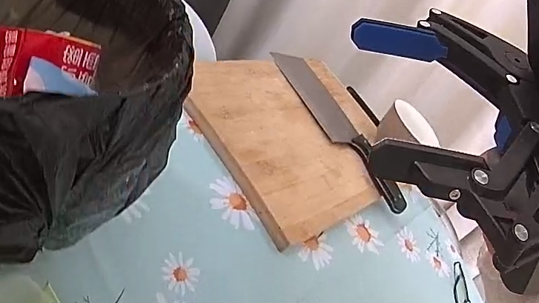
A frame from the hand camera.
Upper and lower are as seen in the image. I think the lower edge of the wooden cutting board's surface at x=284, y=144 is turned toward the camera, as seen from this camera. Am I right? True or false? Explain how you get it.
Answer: Normal (right, down, forward): (0.54, -0.63, -0.56)
Result: True.
